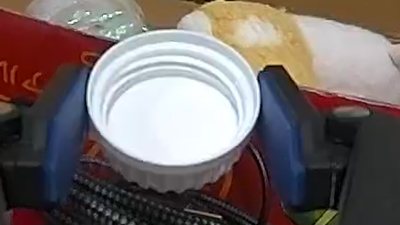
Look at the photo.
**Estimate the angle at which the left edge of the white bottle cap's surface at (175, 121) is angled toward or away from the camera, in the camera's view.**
toward by 3°

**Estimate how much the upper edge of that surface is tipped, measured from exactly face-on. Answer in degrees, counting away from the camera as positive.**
28

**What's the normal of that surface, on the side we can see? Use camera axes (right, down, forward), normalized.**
[0.07, -0.48, -0.87]

